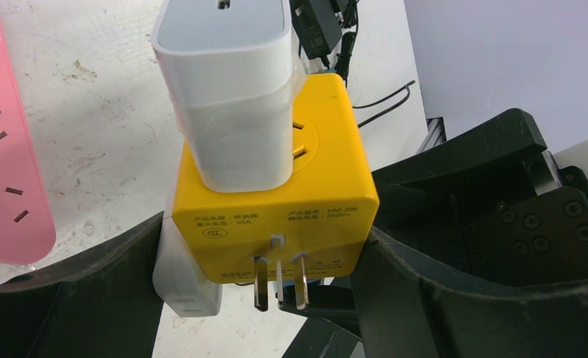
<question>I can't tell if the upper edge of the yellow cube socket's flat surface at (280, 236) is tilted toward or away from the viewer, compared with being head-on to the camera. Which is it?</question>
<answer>Toward.</answer>
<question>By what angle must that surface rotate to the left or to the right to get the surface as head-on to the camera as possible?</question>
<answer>Turn it 8 degrees left.</answer>
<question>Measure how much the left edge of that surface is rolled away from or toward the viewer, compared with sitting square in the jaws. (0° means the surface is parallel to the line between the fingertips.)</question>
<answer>4 degrees toward.</answer>
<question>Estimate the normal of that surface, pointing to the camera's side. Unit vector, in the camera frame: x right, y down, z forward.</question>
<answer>(0.11, 0.71, -0.70)</answer>
